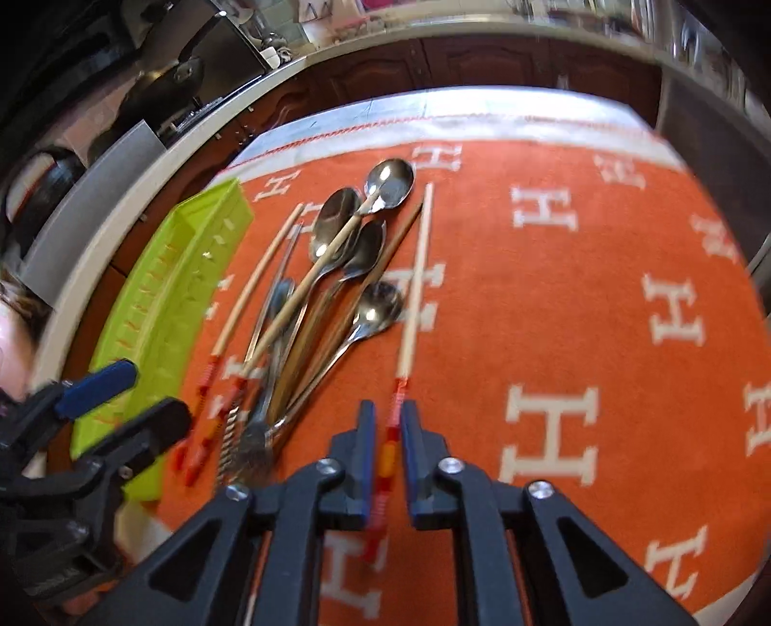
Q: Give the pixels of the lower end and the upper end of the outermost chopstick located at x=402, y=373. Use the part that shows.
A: x=368, y=561 and x=431, y=182
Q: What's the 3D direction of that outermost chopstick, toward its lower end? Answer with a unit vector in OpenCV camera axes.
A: [-0.18, 0.86, -0.48]
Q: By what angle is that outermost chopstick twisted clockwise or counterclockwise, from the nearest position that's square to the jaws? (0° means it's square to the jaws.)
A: 13 degrees clockwise
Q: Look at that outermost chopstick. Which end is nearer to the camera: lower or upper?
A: lower
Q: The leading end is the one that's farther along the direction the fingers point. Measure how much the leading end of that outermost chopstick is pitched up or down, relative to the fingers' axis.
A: 50 degrees up
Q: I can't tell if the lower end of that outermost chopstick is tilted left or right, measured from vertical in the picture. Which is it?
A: left
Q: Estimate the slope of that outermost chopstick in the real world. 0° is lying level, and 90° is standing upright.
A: 0 degrees
